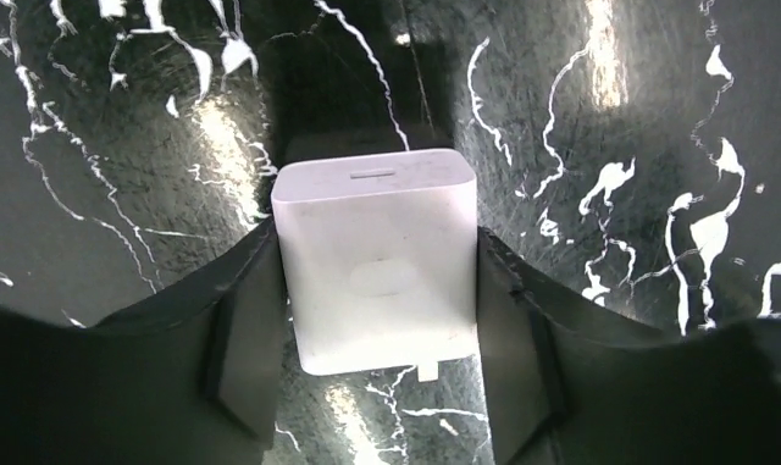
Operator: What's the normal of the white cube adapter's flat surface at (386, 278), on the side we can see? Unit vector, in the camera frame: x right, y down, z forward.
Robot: (0.06, 0.44, -0.90)
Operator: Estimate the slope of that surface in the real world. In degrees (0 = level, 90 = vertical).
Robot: 2 deg
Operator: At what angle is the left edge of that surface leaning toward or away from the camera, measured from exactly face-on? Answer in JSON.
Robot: {"direction": "toward", "degrees": 4}
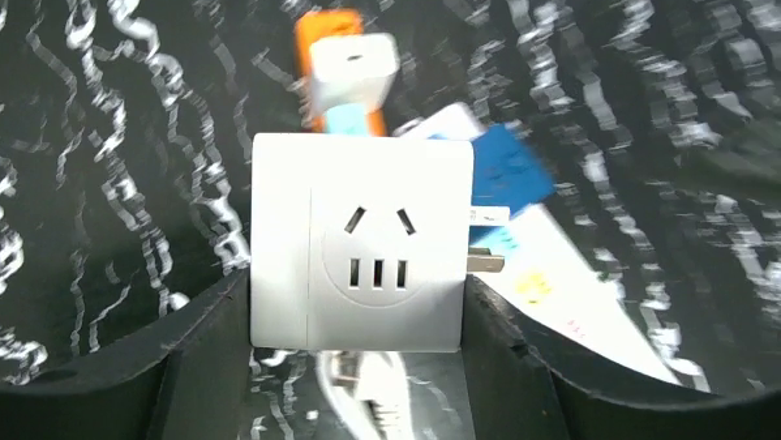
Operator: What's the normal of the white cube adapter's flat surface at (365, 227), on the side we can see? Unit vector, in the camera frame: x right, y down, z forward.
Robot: (0.05, 0.07, -1.00)
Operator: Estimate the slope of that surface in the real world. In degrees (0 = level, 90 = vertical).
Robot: 22 deg
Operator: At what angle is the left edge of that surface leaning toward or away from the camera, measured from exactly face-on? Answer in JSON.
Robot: {"direction": "none", "degrees": 0}
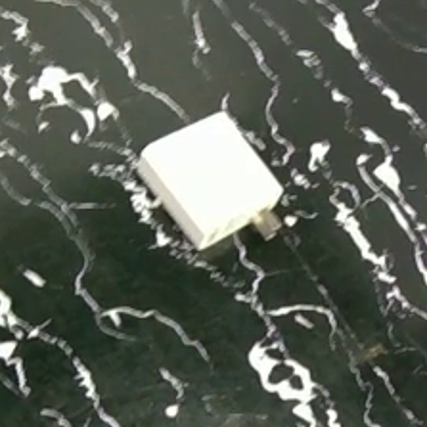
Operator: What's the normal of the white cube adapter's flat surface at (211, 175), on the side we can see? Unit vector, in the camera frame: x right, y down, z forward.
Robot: (0.19, -0.41, -0.89)
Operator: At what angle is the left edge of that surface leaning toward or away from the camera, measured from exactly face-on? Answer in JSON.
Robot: {"direction": "toward", "degrees": 12}
